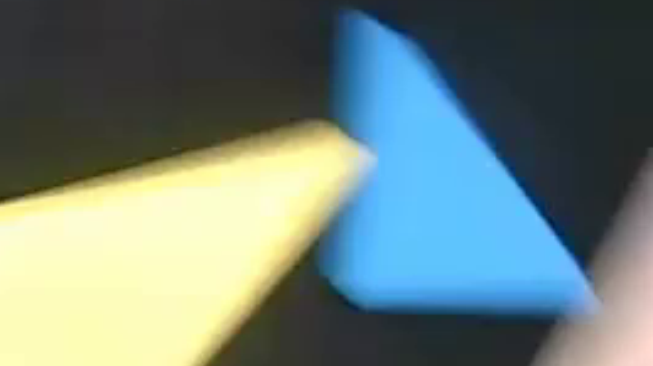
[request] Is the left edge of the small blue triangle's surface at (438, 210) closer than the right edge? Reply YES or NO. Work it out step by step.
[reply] Normal (right, down, forward): (0.38, 0.26, -0.89)
Result: YES
